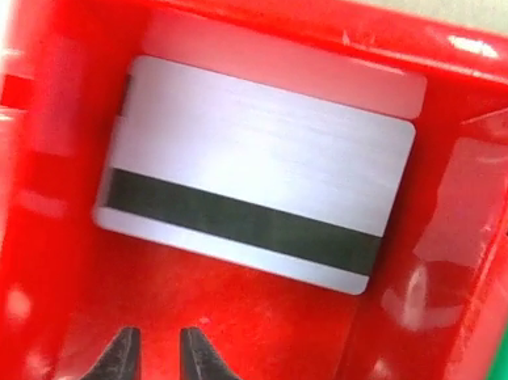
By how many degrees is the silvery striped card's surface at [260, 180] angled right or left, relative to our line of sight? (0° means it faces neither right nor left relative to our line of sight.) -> 3° right
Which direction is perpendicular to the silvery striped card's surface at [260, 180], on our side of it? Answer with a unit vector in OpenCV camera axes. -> (0.05, 0.01, -1.00)
